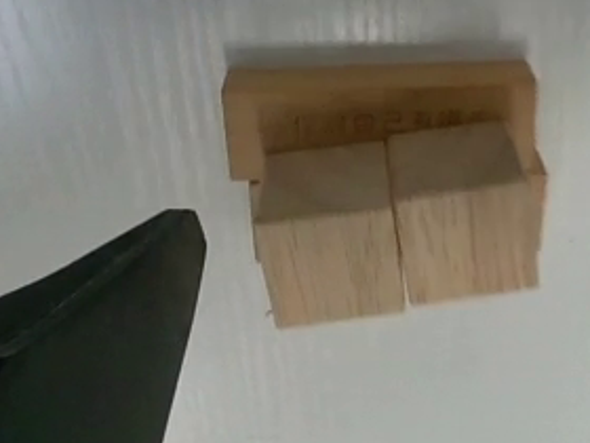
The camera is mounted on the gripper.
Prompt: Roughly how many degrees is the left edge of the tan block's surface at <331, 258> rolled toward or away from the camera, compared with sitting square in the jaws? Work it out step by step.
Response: Normal (right, down, forward): x=0.04, y=0.55, z=-0.83
Line between the fingertips: x=0.99, y=0.00, z=-0.15
Result: Toward the camera by 10°.

